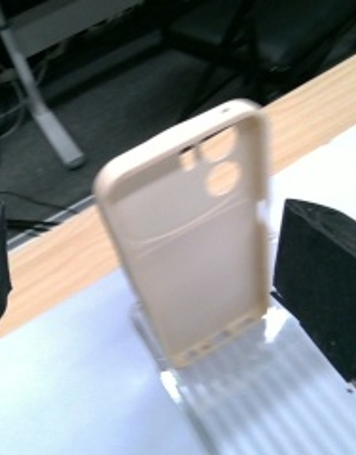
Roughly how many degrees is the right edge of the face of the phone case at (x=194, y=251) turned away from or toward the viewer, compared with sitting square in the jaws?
away by 23 deg

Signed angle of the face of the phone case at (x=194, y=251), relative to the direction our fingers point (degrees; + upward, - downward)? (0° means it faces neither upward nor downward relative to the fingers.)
-21

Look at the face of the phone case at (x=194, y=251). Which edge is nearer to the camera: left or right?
left

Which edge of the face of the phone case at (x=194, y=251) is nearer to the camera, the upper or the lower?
upper

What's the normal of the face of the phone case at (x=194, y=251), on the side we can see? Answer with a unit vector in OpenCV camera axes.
x=0.49, y=0.57, z=-0.66

